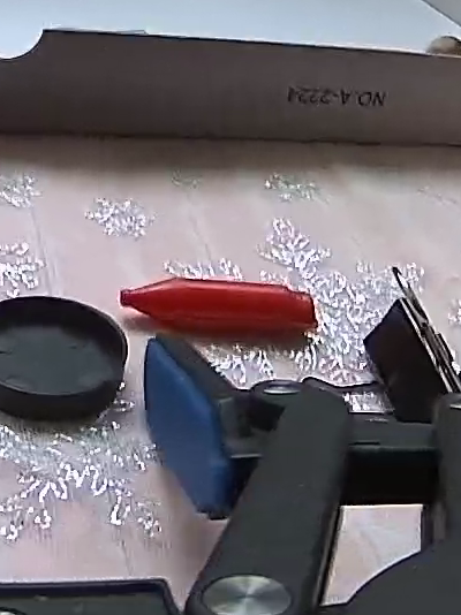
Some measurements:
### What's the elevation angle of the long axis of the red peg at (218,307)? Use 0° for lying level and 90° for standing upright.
1 degree

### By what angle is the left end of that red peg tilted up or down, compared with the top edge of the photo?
up by 5 degrees

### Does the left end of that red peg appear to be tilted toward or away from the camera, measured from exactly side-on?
toward the camera

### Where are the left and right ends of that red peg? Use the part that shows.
(119,298) and (317,315)

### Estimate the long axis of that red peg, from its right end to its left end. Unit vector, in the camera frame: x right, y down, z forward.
[-0.97, -0.09, -0.21]

